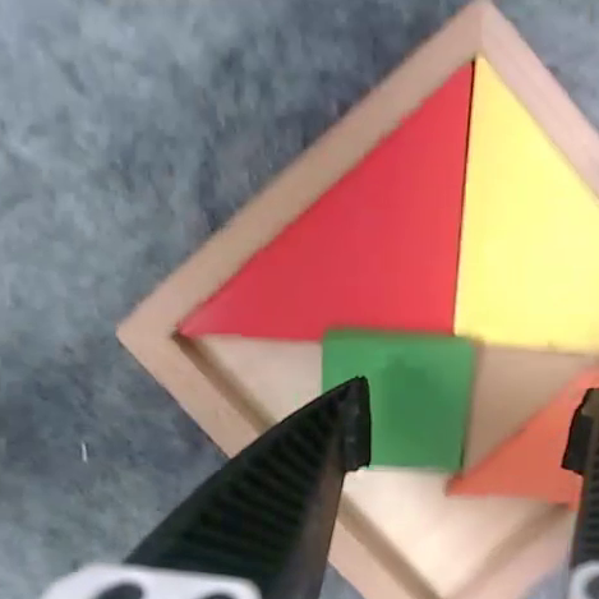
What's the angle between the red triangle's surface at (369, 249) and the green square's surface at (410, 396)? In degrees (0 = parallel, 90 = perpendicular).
4 deg.

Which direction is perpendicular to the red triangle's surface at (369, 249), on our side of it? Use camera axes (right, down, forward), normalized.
[-0.18, 0.07, -0.98]

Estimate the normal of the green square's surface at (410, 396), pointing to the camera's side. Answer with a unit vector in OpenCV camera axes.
[-0.21, 0.12, -0.97]

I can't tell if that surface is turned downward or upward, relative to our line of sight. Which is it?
Down.

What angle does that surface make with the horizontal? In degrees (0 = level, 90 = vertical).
3 deg.

